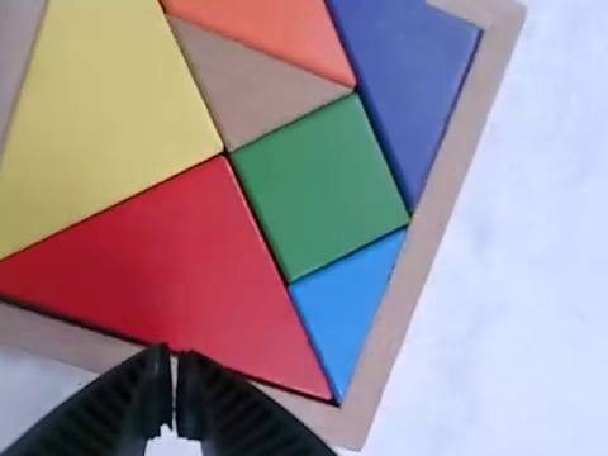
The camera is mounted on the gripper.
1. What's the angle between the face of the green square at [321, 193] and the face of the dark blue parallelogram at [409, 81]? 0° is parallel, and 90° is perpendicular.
1 degree.
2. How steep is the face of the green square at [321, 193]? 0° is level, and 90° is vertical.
1 degree.
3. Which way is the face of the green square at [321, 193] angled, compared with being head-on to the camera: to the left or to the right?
Right.
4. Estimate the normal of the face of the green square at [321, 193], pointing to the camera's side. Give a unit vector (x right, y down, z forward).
[0.24, -0.07, -0.97]
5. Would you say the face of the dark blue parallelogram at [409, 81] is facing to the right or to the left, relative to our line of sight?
Right.
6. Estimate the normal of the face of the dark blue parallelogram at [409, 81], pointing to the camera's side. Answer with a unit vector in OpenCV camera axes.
[0.26, -0.07, -0.96]
